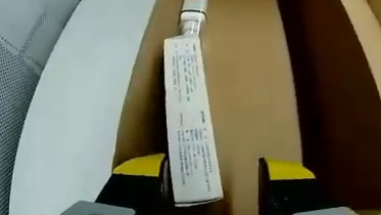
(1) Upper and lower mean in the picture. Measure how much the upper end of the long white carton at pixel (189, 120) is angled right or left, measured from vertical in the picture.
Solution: Left by 6°.
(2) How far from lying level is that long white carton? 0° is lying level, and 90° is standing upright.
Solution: 1°.
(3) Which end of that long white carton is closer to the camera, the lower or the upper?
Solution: The lower end.
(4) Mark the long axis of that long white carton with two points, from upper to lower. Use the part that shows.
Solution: (182, 36) and (199, 204)
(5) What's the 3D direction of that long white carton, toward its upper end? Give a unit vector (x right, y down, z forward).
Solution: [-0.08, -0.91, 0.41]
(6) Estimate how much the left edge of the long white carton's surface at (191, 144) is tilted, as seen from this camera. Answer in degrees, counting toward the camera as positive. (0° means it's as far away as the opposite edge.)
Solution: -3
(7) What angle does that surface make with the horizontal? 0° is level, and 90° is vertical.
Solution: 2°.
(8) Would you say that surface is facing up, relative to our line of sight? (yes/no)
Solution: Yes.
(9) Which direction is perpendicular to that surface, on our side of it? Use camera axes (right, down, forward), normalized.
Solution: [-0.06, -0.42, -0.91]
